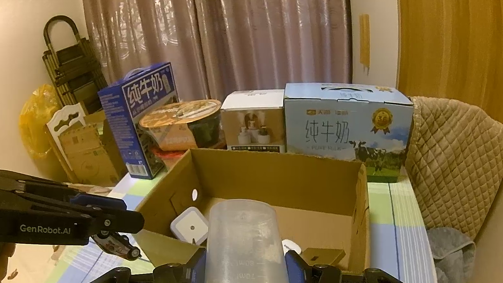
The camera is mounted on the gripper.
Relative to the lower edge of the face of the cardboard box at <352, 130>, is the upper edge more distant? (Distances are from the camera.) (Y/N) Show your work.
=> Normal (right, down, forward): (-0.16, 0.48, -0.86)
Result: N
